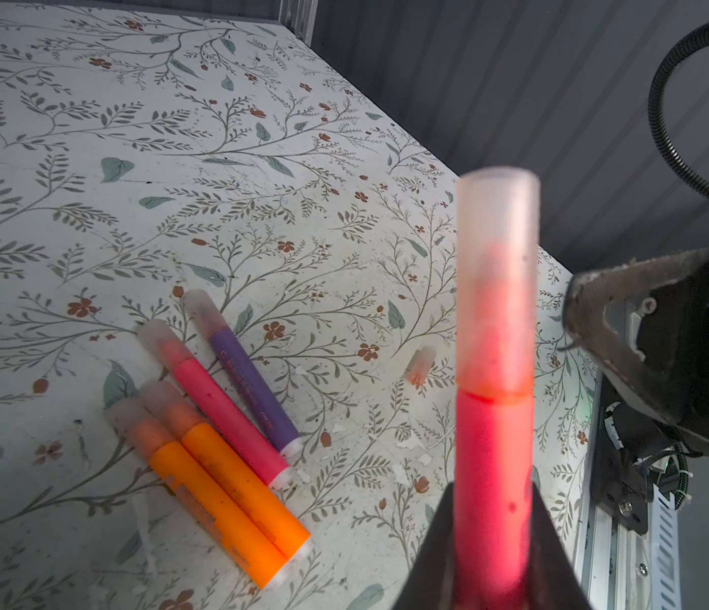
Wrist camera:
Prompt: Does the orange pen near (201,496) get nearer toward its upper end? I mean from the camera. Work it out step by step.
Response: Ends: upper (115,402); lower (281,582)
Axis, lower to upper (right, down, forward): x=-0.66, y=-0.68, z=0.30
Result: no

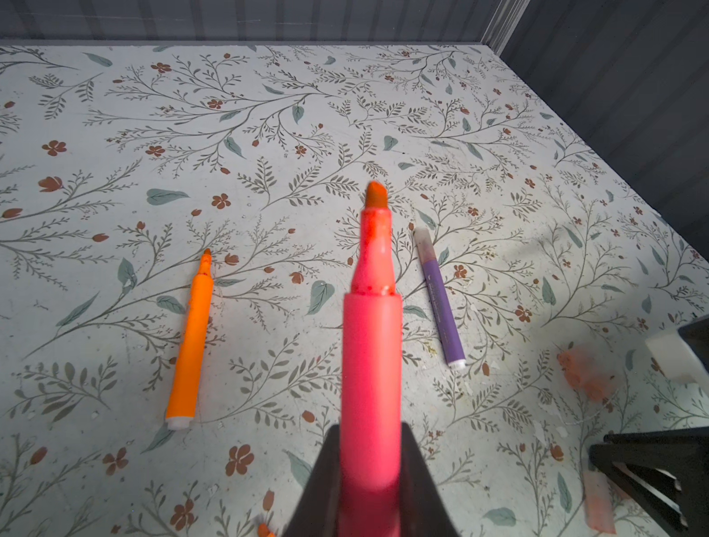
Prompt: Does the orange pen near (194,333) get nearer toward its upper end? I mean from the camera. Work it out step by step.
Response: Ends: upper (208,249); lower (178,429)
Axis, lower to upper (right, down, forward): x=-0.09, y=-0.86, z=0.50
Result: no

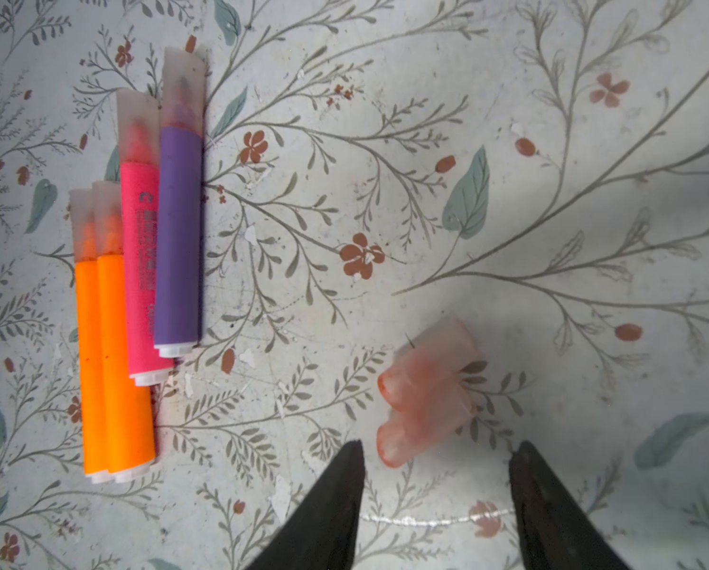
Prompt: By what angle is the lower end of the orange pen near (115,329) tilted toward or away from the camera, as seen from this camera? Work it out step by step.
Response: Ends: lower (131,480); upper (101,181)
Axis, upper to lower (right, down, forward): x=0.18, y=0.98, z=-0.13
Result: 7° toward the camera

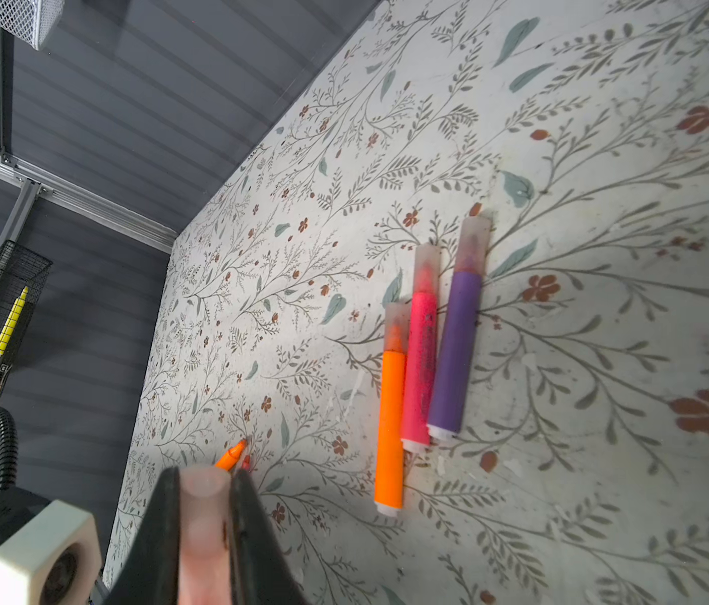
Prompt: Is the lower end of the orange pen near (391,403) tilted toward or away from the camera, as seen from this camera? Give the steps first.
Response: Ends: lower (387,515); upper (395,303)
Axis, upper to lower (right, down, forward): x=-0.07, y=0.93, z=-0.36
Result: toward the camera

